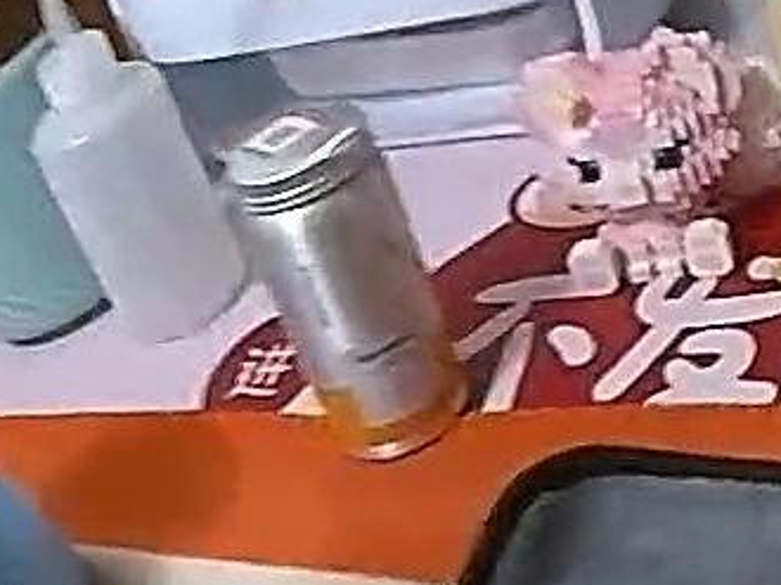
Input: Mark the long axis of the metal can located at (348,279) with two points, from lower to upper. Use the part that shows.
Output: (423,445) and (281,111)
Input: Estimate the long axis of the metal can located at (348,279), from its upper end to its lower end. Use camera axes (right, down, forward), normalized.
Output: x=0.38, y=0.82, z=0.43
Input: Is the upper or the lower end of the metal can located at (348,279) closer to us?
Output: Upper
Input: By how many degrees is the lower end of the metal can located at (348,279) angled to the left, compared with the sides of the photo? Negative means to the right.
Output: -23
